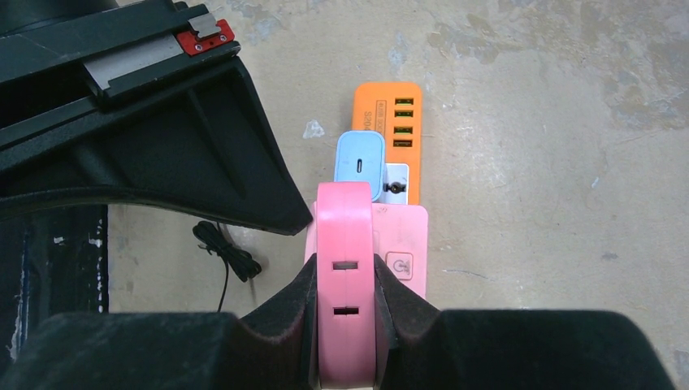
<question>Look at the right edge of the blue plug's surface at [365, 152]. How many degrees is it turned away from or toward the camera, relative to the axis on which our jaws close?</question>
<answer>toward the camera by 5 deg</answer>
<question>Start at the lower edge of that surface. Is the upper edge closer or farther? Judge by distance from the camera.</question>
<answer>farther</answer>
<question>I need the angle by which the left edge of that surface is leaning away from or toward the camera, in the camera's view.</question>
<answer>away from the camera by 3 deg</answer>
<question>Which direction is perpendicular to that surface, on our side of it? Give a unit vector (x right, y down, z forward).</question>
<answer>x=-0.11, y=-0.24, z=-0.96</answer>
